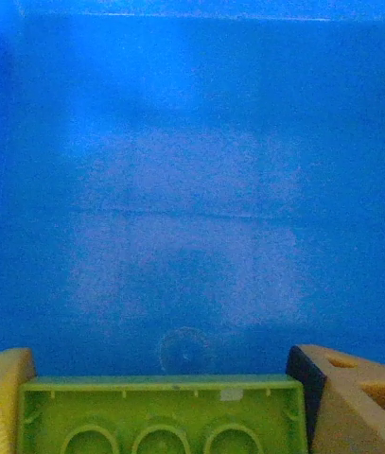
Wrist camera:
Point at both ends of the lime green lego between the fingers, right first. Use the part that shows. 305,410 and 15,414
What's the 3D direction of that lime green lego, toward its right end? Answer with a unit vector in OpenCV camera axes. (1.00, -0.01, 0.10)
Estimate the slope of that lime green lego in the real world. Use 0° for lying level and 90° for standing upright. 3 deg
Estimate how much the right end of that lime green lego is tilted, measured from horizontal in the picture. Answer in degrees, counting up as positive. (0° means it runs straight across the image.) 1
